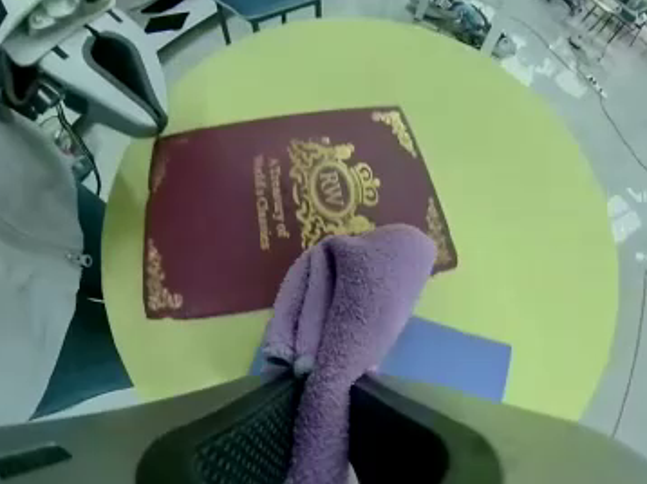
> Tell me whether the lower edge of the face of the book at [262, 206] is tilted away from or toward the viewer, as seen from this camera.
toward the viewer
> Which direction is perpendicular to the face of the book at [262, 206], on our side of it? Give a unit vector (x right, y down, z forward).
[0.04, -0.30, -0.95]
